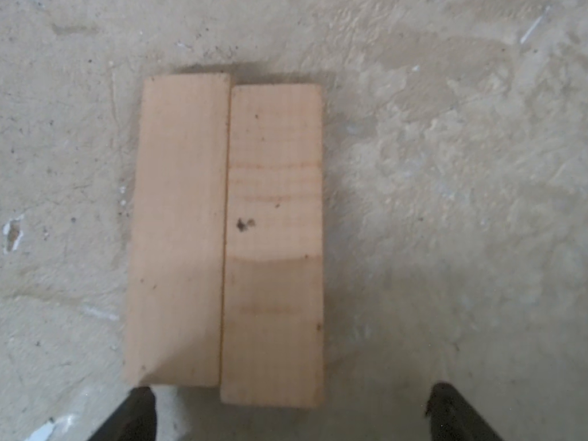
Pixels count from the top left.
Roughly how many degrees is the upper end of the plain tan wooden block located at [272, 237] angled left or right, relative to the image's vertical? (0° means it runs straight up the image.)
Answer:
right by 1°
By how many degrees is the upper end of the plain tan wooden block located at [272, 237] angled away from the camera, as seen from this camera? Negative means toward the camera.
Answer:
3
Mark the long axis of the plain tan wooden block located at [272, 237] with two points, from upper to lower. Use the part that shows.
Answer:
[275, 83] and [268, 407]
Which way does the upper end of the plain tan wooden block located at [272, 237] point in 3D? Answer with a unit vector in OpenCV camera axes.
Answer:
[0.01, -1.00, 0.09]
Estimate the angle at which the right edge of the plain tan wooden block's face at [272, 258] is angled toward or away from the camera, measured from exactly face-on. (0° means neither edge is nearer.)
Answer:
toward by 7°
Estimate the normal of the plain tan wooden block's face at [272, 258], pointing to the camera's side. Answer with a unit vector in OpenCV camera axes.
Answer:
[-0.06, -0.09, -0.99]
